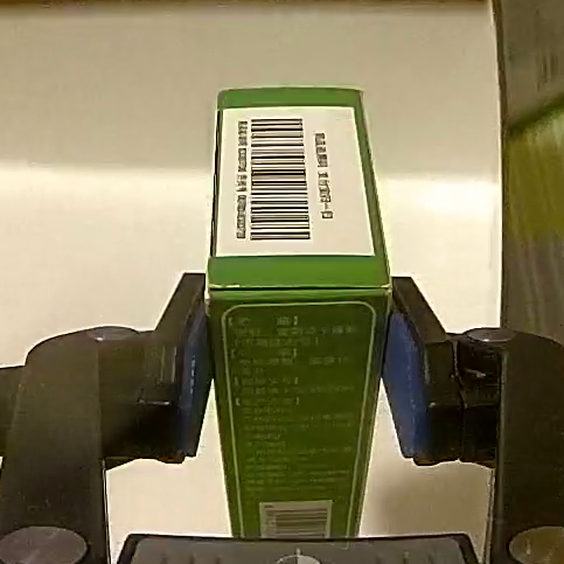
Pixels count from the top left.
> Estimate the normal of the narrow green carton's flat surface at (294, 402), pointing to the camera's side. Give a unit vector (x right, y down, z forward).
x=0.00, y=0.72, z=-0.69
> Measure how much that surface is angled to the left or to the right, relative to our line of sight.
1° to the right.
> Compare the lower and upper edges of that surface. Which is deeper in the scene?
The lower edge.
